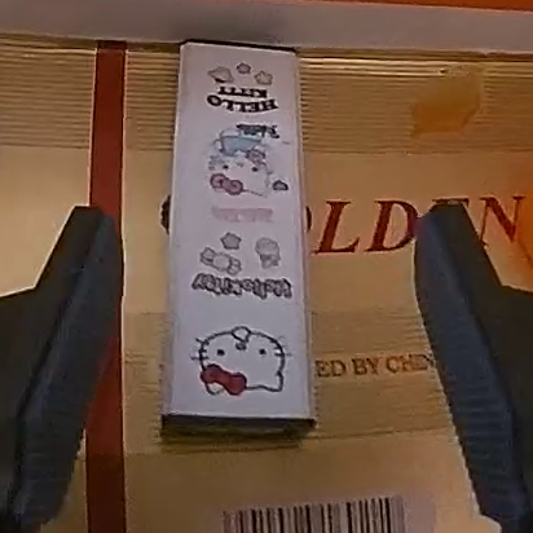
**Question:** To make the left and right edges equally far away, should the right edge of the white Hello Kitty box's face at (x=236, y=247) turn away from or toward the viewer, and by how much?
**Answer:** turn it 7° toward the viewer

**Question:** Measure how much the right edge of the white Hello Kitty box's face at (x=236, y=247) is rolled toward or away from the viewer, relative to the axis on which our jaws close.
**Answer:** 8° away from the viewer

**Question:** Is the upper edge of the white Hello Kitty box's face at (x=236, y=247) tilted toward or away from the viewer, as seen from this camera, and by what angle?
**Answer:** 24° away from the viewer

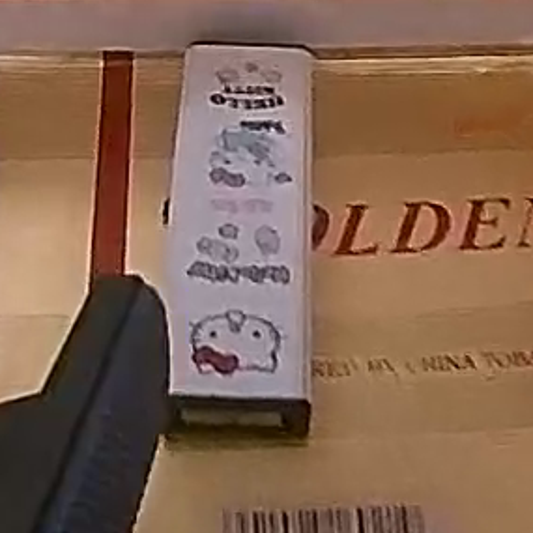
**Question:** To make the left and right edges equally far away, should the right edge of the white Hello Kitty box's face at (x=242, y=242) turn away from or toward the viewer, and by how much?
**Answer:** turn it 2° away from the viewer

